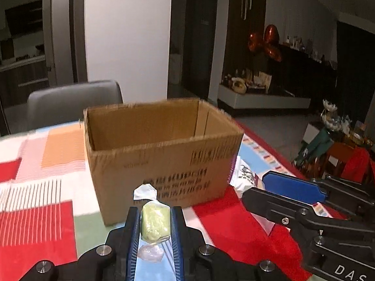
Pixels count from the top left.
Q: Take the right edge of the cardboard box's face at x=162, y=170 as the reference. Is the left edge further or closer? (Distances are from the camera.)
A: closer
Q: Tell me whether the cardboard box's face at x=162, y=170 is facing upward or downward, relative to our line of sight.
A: down
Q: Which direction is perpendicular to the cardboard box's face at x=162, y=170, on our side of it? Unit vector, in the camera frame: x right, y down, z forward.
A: (0.42, 0.52, -0.74)
